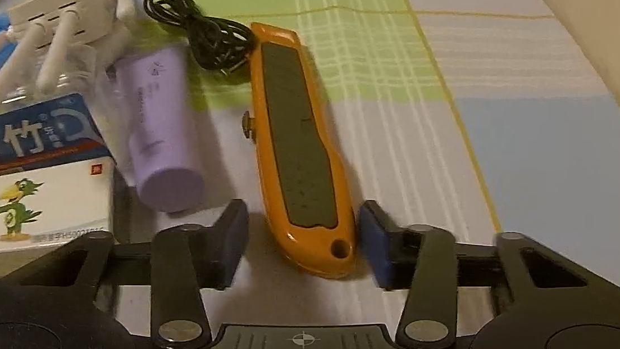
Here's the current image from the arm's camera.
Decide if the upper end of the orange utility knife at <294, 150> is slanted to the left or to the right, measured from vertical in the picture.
to the left
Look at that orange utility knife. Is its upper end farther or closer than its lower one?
farther
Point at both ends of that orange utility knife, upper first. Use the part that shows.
<265, 20> and <324, 281>
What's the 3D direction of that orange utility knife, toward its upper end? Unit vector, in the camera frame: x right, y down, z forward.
[-0.20, -0.83, 0.52]
